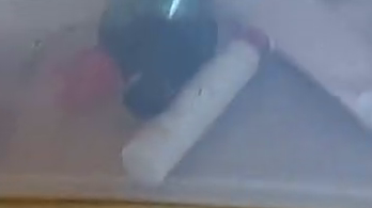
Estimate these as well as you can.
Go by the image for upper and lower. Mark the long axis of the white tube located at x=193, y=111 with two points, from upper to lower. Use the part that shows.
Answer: x=255, y=45 and x=131, y=178
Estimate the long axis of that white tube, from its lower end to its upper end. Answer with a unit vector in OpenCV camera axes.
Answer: x=0.55, y=-0.62, z=-0.57
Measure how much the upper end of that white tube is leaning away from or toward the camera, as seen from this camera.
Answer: toward by 35 deg
